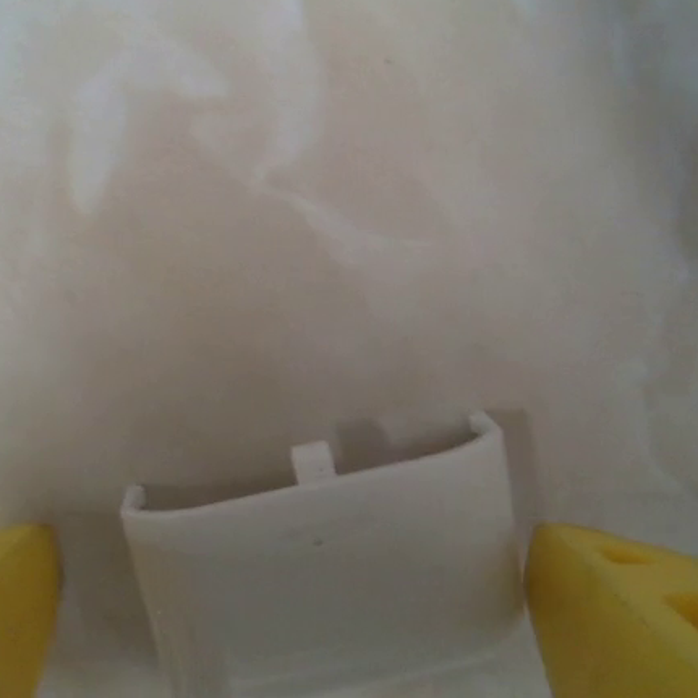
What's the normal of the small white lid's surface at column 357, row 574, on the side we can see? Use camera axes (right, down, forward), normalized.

[0.21, 0.23, -0.95]

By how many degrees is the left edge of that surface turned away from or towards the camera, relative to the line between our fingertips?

towards the camera by 7°

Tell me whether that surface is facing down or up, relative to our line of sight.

down

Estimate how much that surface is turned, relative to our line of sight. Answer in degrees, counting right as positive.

15

